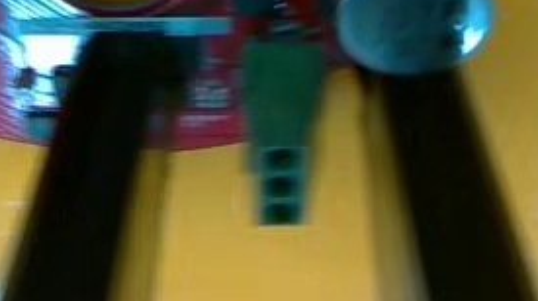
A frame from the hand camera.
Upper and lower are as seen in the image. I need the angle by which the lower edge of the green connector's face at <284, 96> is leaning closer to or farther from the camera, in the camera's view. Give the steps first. Normal (right, down, forward): x=-0.03, y=0.22, z=-0.98
Result: 10 degrees farther
